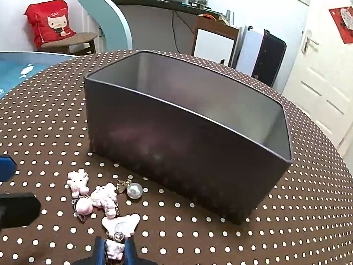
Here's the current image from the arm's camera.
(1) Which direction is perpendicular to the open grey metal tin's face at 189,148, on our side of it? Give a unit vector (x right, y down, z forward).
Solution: (-0.35, 0.50, -0.79)
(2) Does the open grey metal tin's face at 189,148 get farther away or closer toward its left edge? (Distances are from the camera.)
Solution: Farther away
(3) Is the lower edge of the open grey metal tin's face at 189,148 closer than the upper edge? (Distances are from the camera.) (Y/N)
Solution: N
